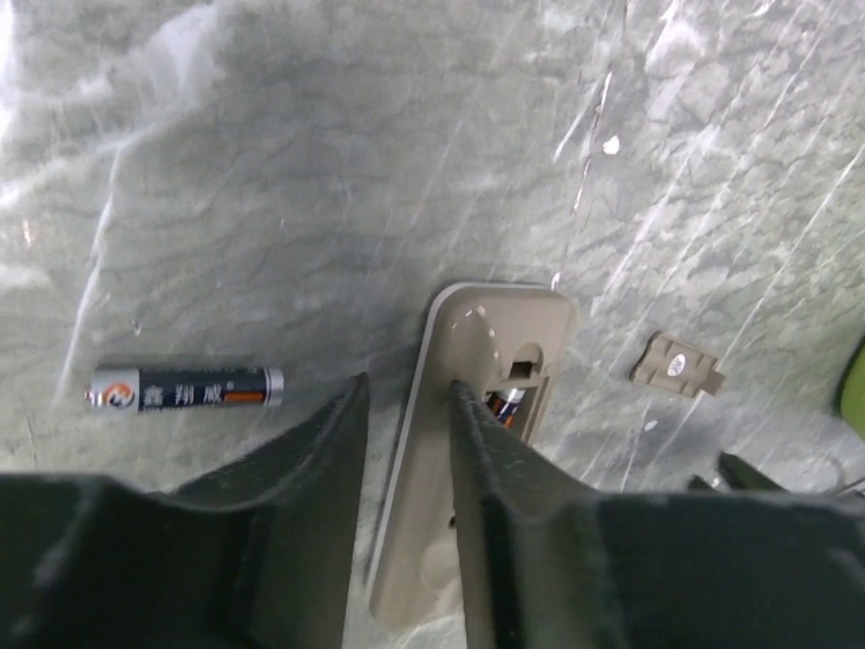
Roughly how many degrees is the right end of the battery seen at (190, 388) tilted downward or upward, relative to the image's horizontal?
1° up.
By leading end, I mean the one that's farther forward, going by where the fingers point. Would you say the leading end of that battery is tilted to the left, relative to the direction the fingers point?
No.
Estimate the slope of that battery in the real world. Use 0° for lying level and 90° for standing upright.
1°.
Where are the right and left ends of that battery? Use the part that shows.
(283, 386) and (85, 391)
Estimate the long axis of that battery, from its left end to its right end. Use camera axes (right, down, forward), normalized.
(0.85, 0.04, 0.53)
